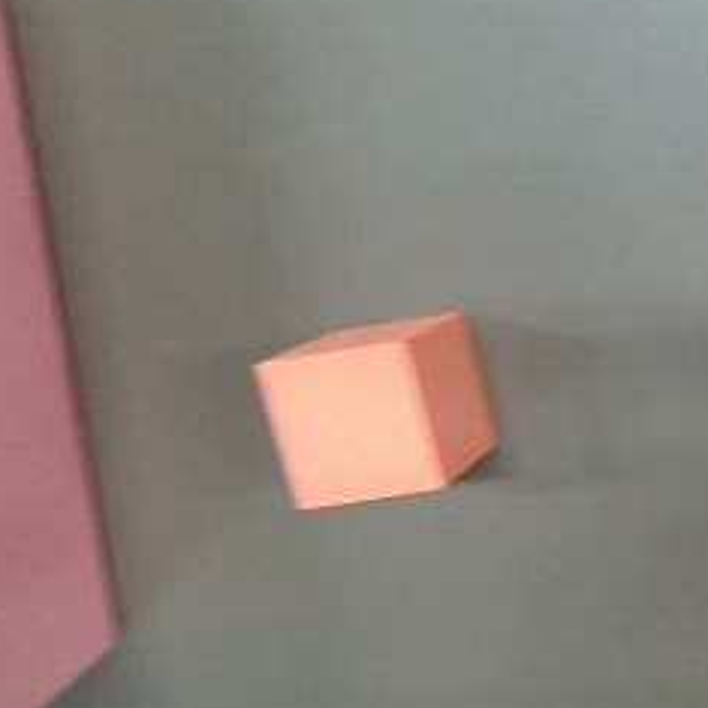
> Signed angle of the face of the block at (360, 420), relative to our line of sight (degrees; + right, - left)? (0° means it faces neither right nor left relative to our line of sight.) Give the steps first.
Normal (right, down, forward): [-0.39, 0.22, -0.89]
Result: -24
